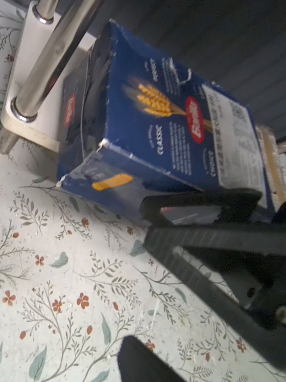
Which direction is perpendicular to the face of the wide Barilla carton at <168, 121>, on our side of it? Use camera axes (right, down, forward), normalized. [0.72, -0.35, -0.60]
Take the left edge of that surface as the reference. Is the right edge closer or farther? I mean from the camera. farther
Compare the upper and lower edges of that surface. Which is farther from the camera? the upper edge
